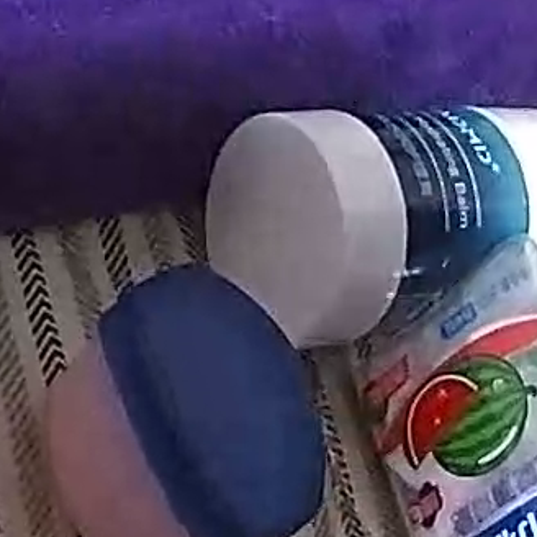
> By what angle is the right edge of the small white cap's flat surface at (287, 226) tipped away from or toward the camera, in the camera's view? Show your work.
Normal (right, down, forward): x=-0.72, y=0.10, z=-0.68
Result: Toward the camera by 45 deg.
